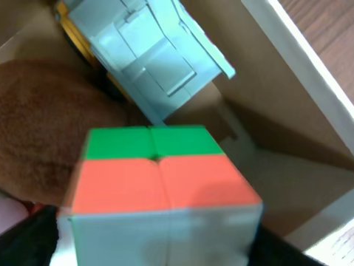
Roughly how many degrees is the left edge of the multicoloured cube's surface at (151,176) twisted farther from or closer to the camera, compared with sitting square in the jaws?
0 deg.

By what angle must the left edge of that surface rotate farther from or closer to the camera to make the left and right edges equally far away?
Turn it 4 deg farther from the camera.

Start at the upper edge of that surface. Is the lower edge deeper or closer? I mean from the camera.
Closer.

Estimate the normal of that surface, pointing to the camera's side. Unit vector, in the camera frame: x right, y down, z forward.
(0.10, -0.84, -0.53)

